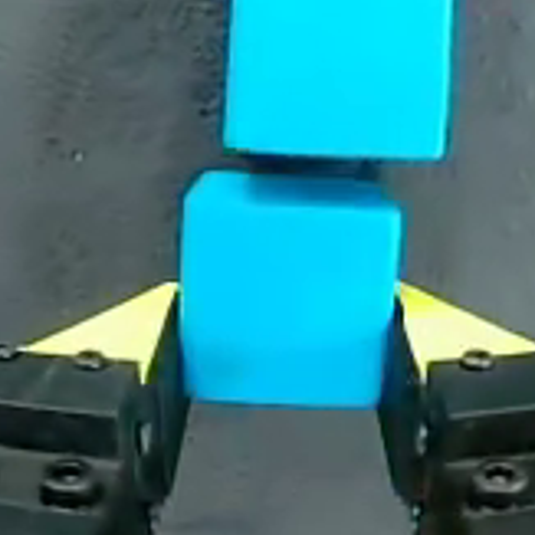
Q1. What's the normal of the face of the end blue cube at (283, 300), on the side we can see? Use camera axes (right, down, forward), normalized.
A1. [-0.05, 0.27, -0.96]

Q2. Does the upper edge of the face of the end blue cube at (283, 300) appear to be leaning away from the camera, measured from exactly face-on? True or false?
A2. false

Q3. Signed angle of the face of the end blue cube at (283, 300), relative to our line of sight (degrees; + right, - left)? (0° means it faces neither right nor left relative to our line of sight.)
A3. -2

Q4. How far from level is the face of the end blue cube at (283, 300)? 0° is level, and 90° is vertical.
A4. 3°

